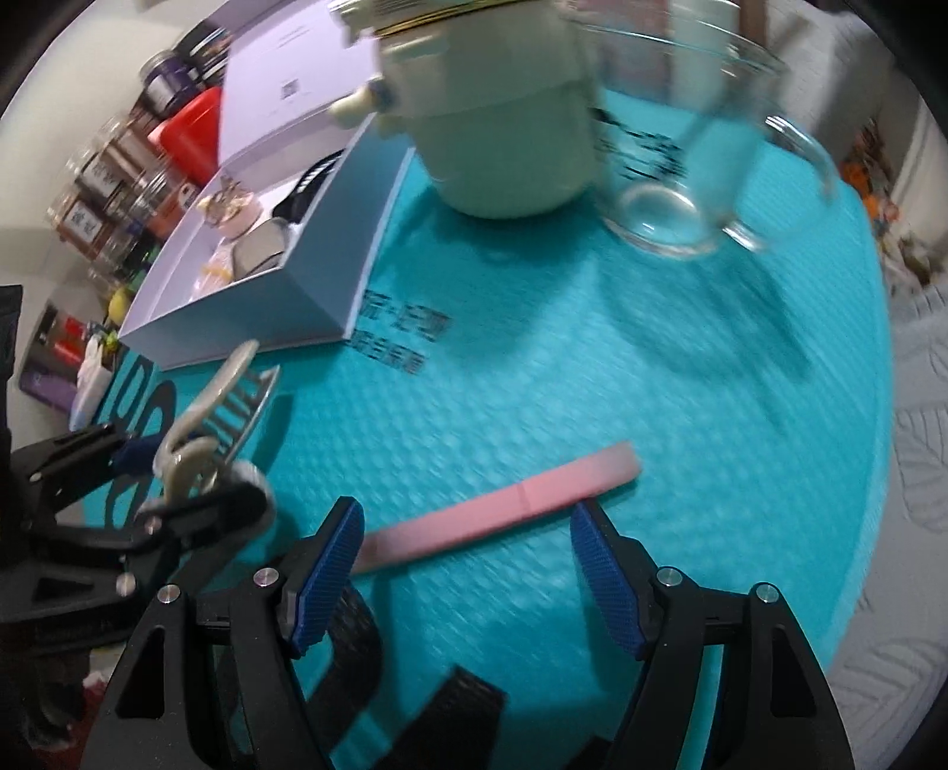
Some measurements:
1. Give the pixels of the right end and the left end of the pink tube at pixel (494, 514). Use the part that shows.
(636, 456) and (348, 558)
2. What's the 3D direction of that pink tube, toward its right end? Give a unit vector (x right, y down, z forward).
[0.92, -0.38, -0.09]
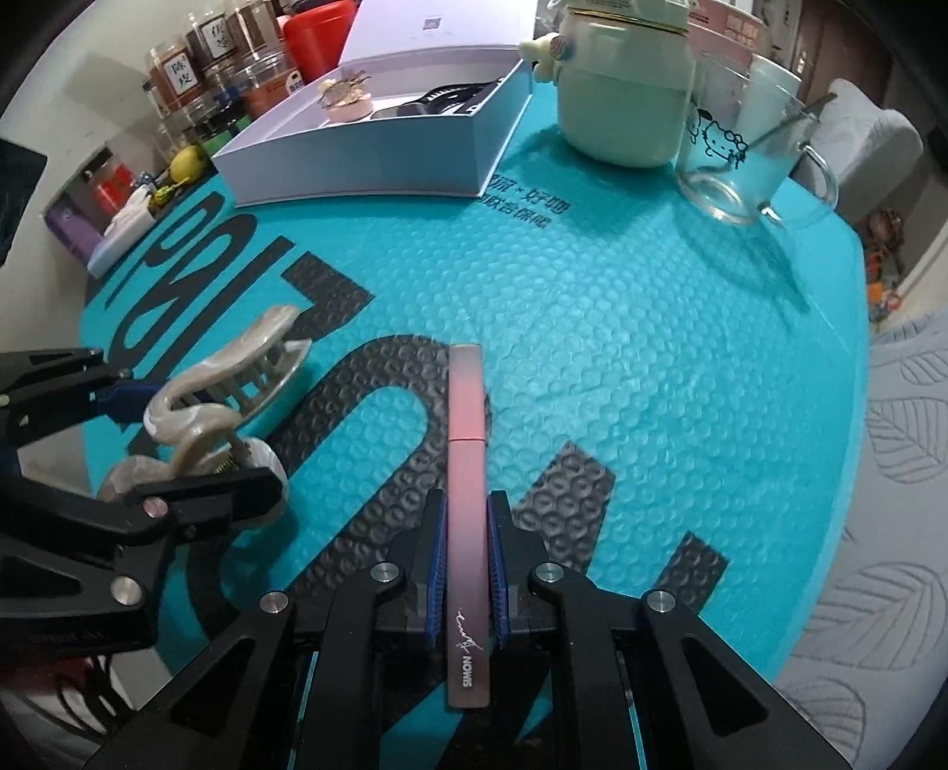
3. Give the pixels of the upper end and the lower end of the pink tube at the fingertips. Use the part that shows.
(462, 343) and (472, 709)
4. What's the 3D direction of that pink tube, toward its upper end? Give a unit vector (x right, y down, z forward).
[-0.03, -0.87, 0.48]
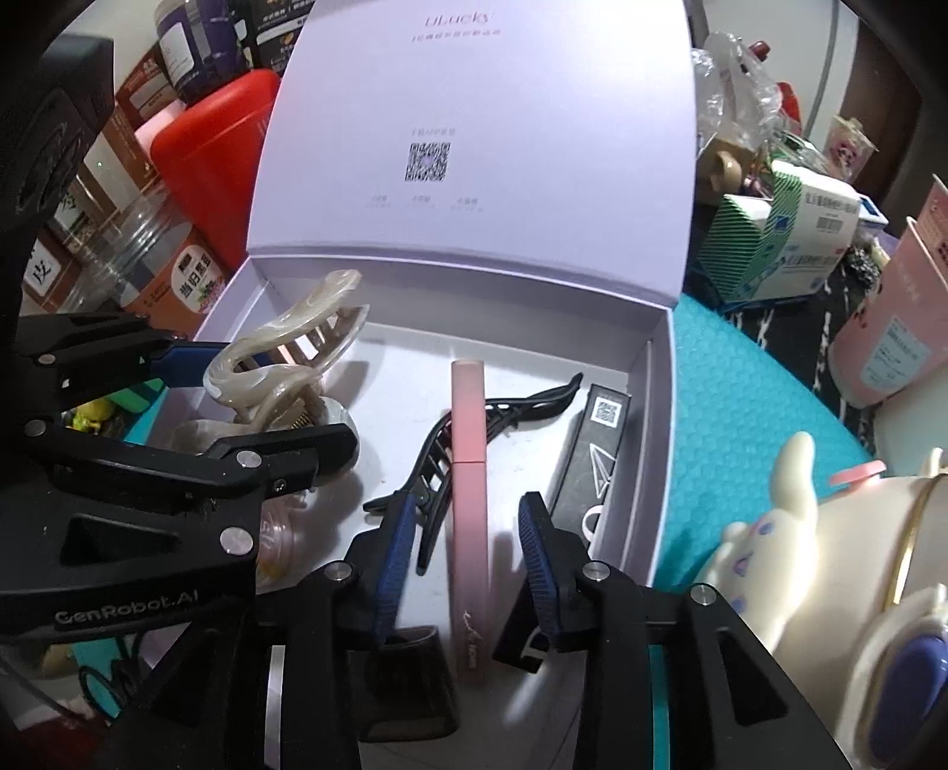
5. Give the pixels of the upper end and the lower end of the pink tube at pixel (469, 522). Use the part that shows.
(466, 360) and (472, 681)
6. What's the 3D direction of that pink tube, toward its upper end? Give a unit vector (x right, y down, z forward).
[-0.02, -0.94, 0.33]
